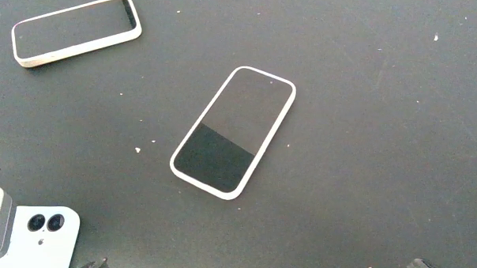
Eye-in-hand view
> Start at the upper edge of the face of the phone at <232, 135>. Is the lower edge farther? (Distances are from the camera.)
No
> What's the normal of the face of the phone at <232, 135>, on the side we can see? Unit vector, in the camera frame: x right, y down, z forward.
(-0.05, -0.55, -0.84)
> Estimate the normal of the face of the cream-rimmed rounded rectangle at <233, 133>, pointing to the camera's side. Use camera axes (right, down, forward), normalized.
(-0.05, -0.55, -0.84)
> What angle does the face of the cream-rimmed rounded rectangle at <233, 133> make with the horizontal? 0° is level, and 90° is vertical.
0 deg
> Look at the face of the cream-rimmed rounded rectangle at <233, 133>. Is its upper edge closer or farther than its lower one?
Farther
